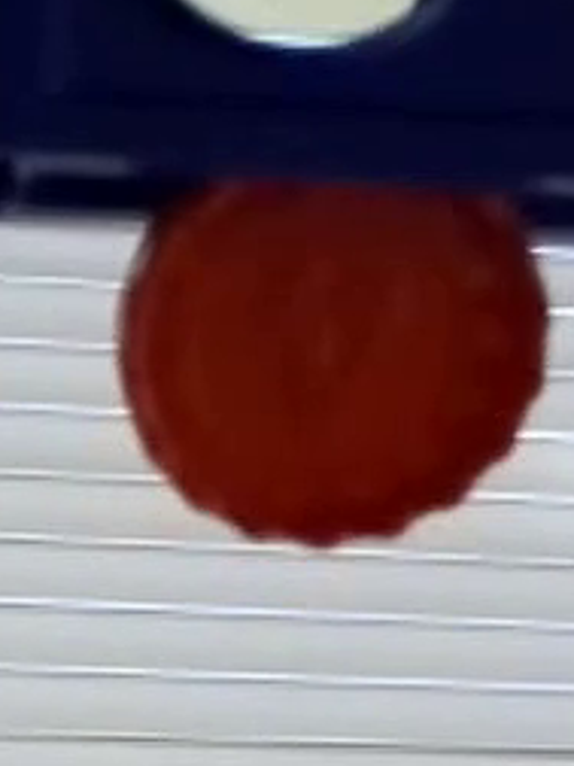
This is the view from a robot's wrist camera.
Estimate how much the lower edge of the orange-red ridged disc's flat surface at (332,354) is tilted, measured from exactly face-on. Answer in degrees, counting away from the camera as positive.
-4

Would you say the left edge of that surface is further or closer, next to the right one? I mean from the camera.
Closer.

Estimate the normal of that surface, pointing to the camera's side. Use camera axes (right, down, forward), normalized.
x=0.24, y=-0.06, z=-0.97

